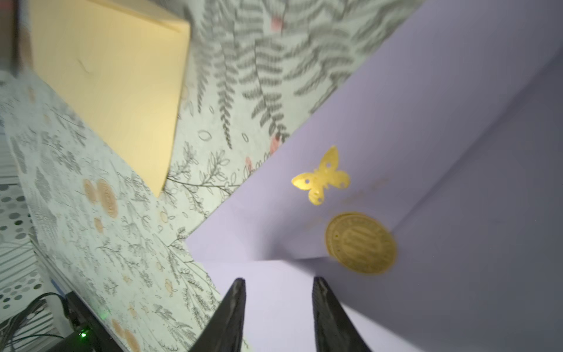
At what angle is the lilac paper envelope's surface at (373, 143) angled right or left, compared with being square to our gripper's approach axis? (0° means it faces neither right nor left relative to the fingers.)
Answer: 29° left
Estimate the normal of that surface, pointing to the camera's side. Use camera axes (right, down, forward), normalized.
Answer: [-0.47, 0.23, -0.85]
